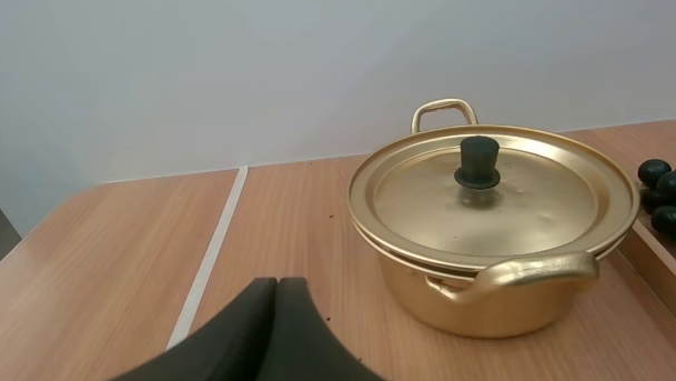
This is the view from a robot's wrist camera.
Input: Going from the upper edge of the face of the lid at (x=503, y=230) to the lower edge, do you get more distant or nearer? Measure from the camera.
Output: Nearer
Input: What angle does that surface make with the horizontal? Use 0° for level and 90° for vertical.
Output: 2 deg
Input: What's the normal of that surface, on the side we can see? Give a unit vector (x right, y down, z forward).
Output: [-0.16, -0.85, -0.50]
